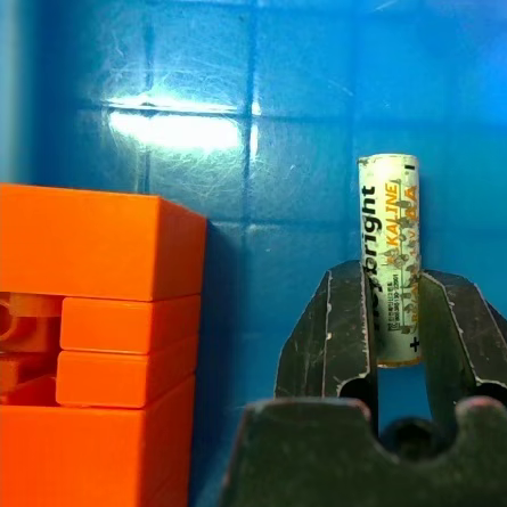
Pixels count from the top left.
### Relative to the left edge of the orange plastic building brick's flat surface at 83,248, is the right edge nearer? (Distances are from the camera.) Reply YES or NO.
YES

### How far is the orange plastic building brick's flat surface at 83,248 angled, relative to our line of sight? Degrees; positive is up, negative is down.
3

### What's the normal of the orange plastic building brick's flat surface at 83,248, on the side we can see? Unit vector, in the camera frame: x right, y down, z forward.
x=-0.12, y=-0.05, z=-0.99

